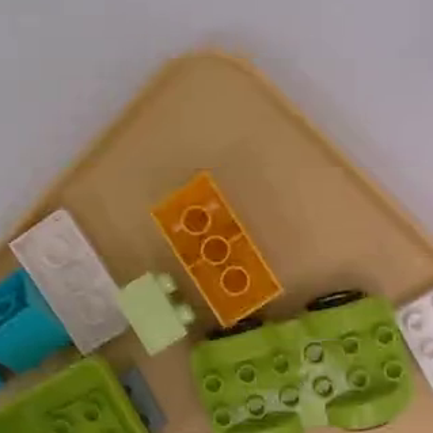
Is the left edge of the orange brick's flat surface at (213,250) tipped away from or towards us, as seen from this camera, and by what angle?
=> away from us by 6°
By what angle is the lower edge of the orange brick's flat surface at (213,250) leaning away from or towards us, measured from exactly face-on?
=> towards us by 2°
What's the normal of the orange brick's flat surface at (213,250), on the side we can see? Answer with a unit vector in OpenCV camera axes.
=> [-0.11, -0.10, -0.99]
